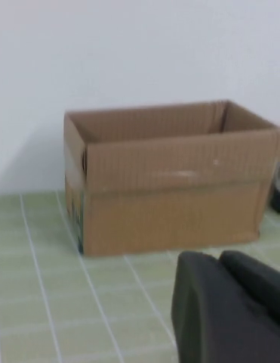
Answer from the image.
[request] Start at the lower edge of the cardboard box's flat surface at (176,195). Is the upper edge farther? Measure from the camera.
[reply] no
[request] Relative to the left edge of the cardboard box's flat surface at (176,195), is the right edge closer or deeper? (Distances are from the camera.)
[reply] deeper
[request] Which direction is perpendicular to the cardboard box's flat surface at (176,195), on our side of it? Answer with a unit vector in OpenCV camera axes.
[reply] (0.29, 0.50, -0.82)
